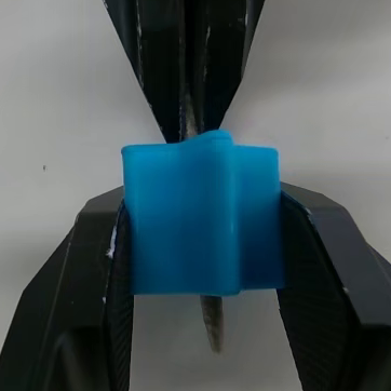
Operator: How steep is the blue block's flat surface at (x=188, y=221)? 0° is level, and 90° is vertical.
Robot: 17°
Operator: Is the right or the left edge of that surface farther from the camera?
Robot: left
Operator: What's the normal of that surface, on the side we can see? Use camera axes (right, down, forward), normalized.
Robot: [-0.21, -0.03, -0.98]
